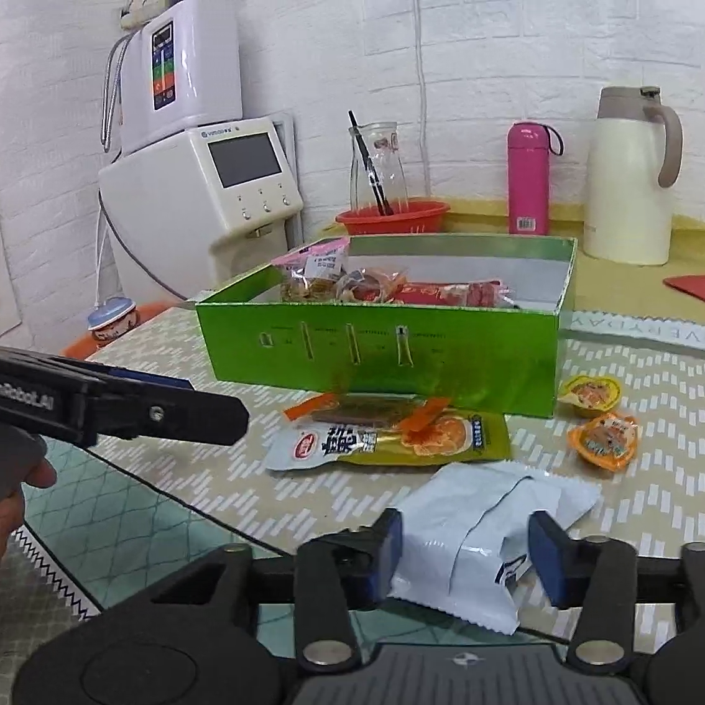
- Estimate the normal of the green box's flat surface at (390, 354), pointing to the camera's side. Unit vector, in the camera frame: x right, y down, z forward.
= (-0.45, 0.45, -0.77)
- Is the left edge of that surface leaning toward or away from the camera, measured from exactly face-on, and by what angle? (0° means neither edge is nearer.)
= 26 degrees away from the camera
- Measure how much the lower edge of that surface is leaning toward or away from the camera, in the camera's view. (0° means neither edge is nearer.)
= 30 degrees away from the camera
